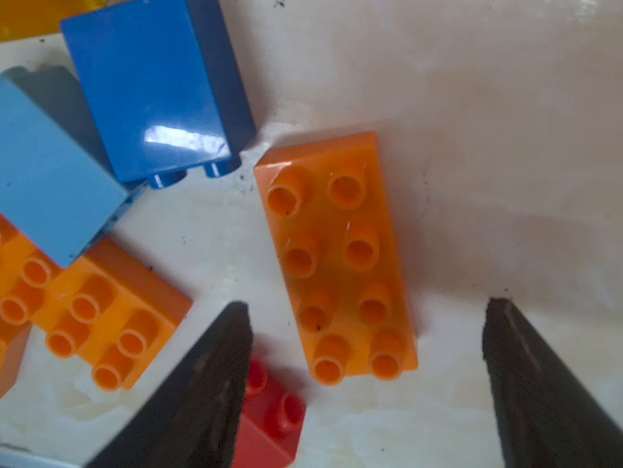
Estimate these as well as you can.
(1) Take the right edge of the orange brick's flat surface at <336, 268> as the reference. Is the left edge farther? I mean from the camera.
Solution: Yep
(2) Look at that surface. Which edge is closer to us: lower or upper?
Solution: Upper
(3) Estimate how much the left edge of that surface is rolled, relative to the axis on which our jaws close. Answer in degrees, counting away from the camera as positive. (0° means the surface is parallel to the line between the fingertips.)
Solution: 4
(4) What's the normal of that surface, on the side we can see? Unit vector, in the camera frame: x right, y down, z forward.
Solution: (-0.19, 0.51, -0.84)
